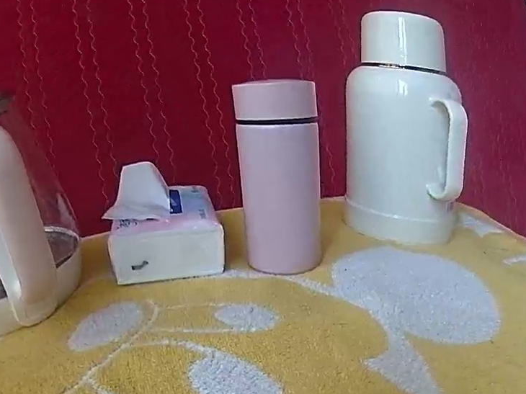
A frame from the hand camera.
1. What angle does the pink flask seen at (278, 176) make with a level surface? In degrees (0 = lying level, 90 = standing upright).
89°
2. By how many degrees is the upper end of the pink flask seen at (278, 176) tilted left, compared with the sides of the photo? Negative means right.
1
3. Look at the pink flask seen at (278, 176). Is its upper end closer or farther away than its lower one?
closer
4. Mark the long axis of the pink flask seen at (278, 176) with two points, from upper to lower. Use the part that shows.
(274, 79) and (279, 274)
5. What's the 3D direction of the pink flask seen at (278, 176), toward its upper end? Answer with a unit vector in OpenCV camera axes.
[-0.02, -0.97, -0.25]
